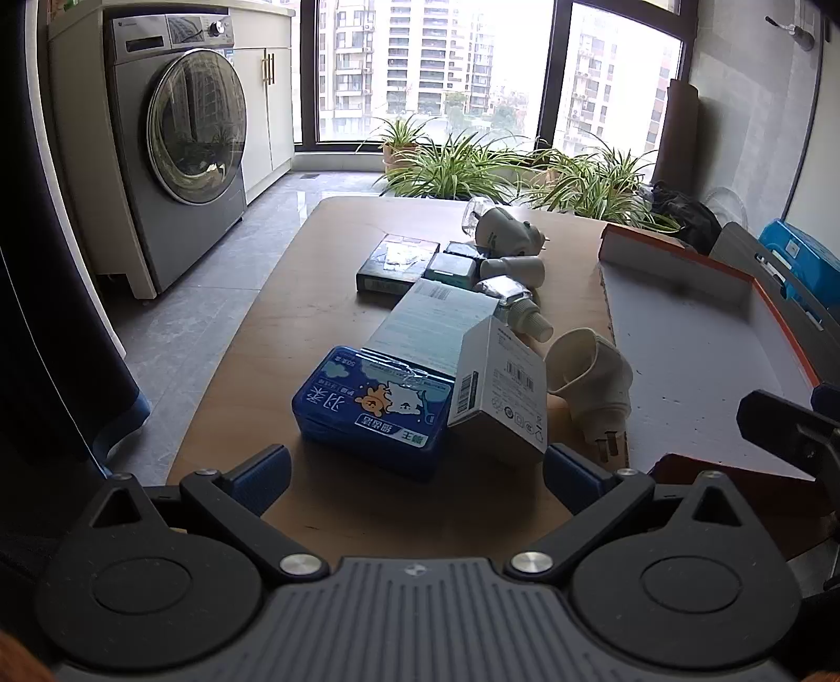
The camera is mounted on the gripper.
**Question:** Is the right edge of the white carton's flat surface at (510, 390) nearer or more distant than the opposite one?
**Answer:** more distant

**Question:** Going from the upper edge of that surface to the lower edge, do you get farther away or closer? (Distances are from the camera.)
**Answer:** closer

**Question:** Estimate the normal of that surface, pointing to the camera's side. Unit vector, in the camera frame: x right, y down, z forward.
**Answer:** (0.61, -0.49, -0.62)

